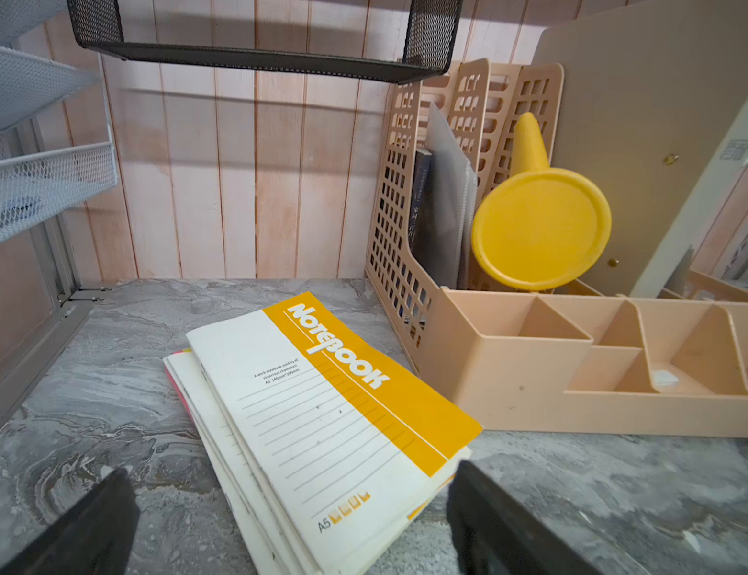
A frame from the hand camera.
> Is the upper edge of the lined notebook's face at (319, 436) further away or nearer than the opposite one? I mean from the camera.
Further away
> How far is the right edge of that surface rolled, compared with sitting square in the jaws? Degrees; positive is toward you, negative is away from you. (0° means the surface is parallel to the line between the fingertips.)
-2
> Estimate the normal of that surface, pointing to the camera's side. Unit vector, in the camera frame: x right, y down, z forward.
x=0.16, y=-0.86, z=-0.49
